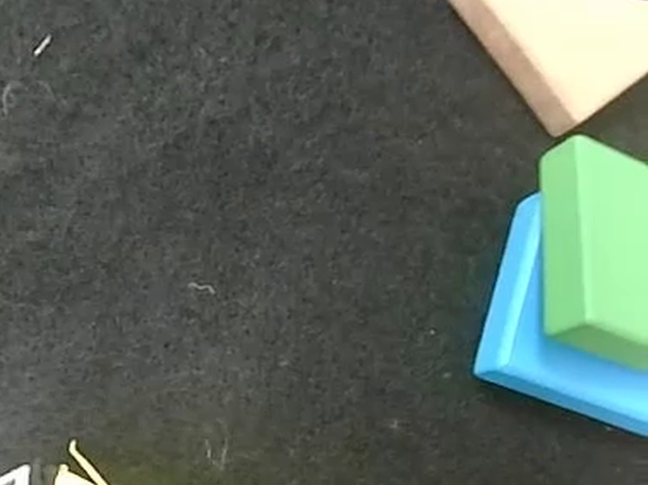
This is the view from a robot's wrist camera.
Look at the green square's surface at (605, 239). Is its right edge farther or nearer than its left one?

farther

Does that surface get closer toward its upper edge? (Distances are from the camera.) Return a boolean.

false

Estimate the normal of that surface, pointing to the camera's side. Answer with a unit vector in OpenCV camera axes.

x=0.50, y=-0.33, z=-0.80

